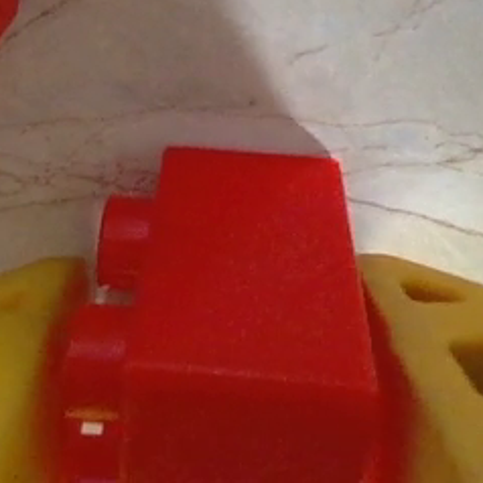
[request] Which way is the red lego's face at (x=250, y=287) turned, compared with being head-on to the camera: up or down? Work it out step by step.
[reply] Normal (right, down, forward): (0.07, -0.73, -0.68)
Result: Up
